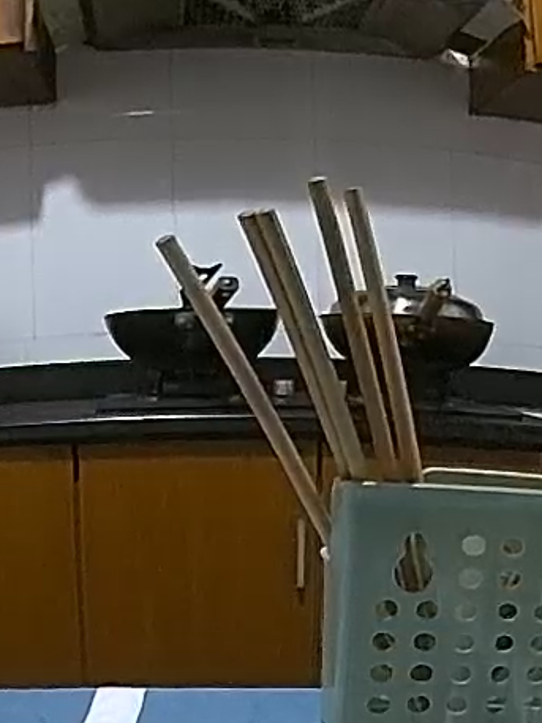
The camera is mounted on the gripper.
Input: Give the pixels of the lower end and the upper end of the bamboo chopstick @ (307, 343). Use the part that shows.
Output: (356, 480) and (255, 209)
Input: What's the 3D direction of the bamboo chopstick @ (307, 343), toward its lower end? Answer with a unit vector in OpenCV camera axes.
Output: x=0.33, y=0.90, z=0.27
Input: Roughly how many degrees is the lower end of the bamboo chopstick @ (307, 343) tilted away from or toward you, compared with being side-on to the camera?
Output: Away by 16°
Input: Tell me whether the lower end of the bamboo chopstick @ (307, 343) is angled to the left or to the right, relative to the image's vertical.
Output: Right
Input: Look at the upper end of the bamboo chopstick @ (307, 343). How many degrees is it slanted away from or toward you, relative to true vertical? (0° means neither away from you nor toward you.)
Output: Toward by 18°
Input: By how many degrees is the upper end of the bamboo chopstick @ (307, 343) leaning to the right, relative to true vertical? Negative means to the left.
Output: -21
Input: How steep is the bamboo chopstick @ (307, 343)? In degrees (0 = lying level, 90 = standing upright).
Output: 63°
